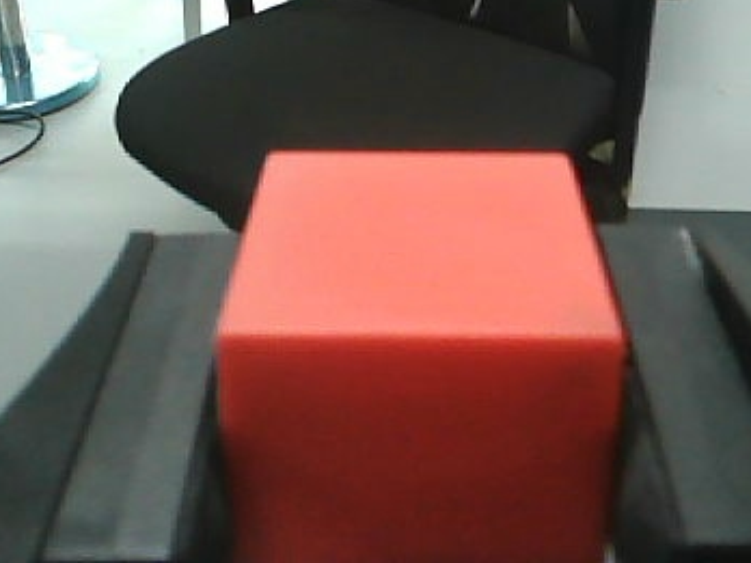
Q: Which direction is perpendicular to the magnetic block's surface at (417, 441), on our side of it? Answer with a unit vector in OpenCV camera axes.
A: [-0.02, 0.58, -0.82]
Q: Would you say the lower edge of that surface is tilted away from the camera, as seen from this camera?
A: Yes
